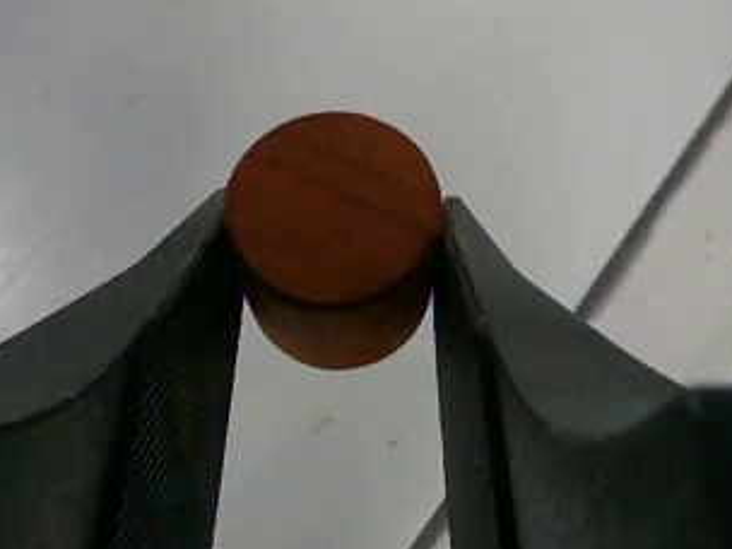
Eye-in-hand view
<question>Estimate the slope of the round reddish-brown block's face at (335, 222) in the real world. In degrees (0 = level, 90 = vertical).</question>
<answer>43 deg.</answer>
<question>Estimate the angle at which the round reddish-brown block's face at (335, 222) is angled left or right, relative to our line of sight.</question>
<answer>Right by 1 deg.</answer>
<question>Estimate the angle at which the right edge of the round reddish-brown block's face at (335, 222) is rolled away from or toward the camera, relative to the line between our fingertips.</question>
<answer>Away by 3 deg.</answer>
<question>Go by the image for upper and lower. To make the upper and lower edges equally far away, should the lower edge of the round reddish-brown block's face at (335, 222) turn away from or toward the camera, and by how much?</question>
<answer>Turn it away from the camera by 20 deg.</answer>
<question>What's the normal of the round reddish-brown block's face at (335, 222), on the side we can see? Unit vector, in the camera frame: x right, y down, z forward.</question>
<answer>[0.04, -0.29, -0.96]</answer>
